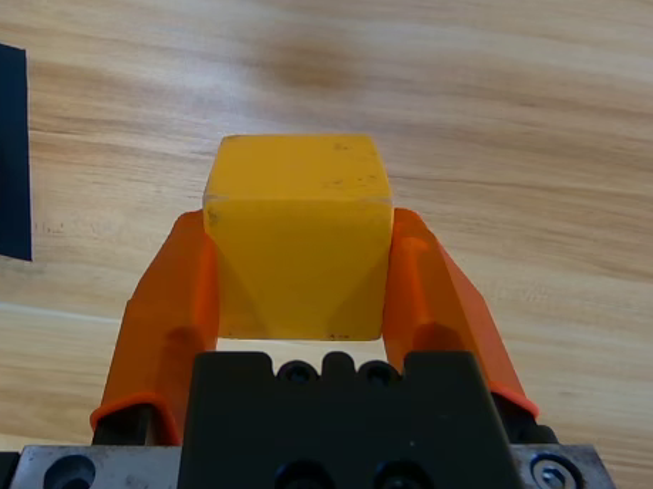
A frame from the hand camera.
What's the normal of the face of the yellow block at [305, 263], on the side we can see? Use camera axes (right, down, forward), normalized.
[0.04, 0.52, -0.86]
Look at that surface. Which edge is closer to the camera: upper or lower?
Upper
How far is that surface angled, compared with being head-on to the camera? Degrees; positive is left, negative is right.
-1
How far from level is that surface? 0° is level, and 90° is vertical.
3°
